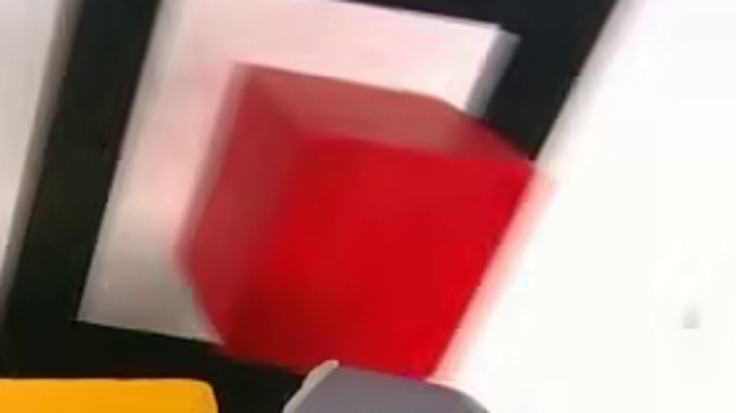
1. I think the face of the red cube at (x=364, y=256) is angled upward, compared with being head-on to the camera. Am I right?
no
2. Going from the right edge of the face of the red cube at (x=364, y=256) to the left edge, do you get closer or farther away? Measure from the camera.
closer
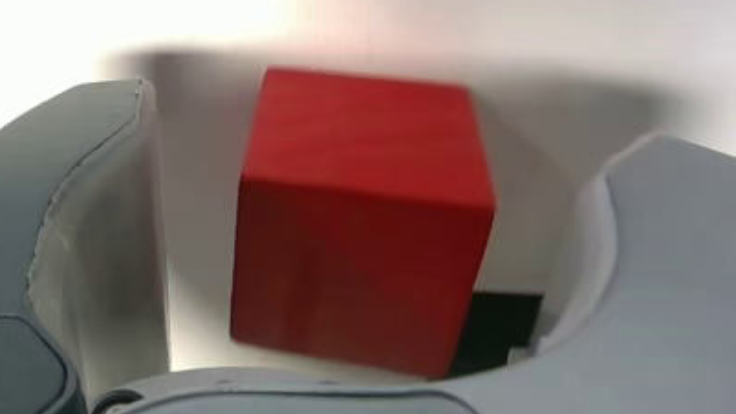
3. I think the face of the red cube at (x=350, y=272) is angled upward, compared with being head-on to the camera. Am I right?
no
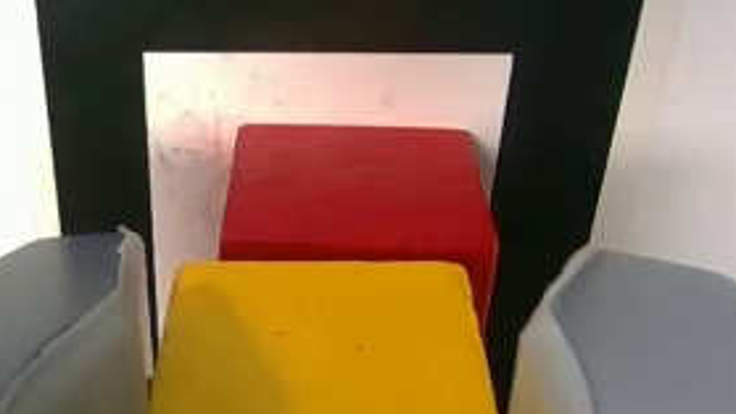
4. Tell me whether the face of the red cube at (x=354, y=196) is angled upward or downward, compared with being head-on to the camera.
upward
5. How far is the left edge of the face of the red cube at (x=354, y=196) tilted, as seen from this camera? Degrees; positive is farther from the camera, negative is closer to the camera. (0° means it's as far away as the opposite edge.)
-7
